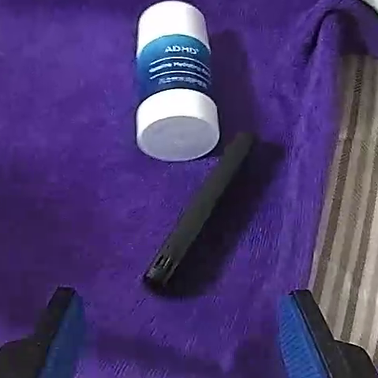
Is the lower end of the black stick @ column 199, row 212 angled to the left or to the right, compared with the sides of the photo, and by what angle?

to the left by 33°

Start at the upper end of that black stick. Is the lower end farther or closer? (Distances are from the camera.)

closer

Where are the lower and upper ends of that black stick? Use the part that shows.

column 149, row 289 and column 248, row 133

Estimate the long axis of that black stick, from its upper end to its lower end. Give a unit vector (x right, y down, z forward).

[-0.50, 0.75, -0.42]

